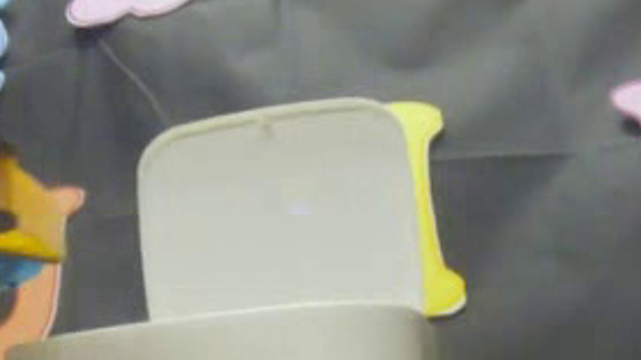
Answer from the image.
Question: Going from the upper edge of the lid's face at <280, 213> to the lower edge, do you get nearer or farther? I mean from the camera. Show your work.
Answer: Normal (right, down, forward): (-0.22, -0.34, -0.91)
Result: Nearer

